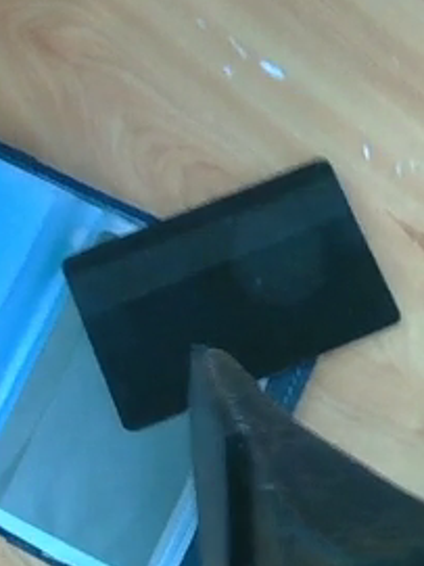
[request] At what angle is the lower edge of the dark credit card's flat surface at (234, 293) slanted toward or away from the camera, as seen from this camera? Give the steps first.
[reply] Normal (right, down, forward): (0.07, -0.14, -0.99)
Result: 7 degrees toward
